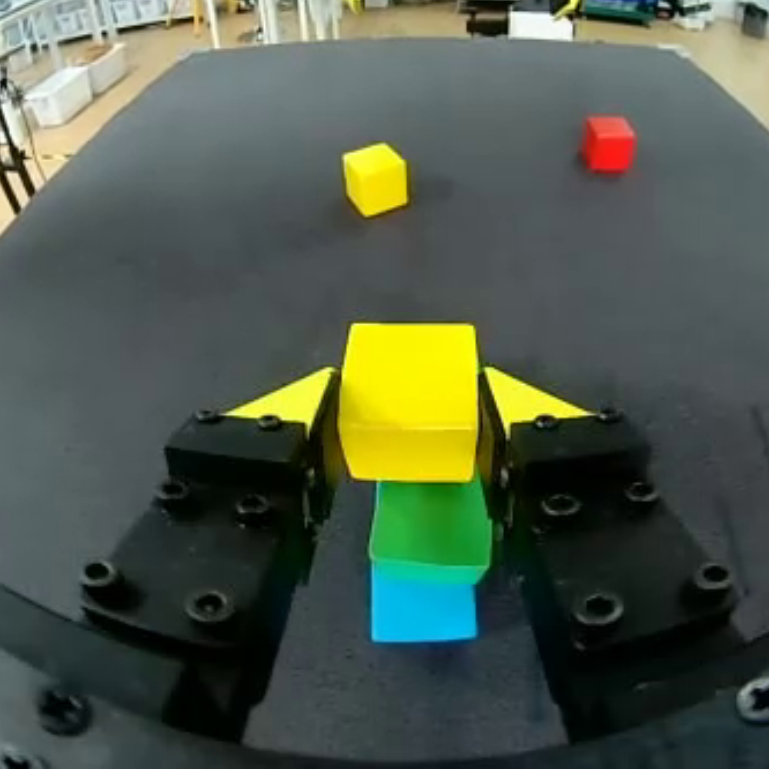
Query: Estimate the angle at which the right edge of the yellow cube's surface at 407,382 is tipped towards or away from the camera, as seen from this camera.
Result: 3° towards.
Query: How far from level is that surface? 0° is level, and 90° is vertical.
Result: 10°.
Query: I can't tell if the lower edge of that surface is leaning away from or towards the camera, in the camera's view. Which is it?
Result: Towards.
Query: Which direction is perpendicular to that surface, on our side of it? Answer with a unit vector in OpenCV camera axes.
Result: x=-0.07, y=-0.69, z=-0.72
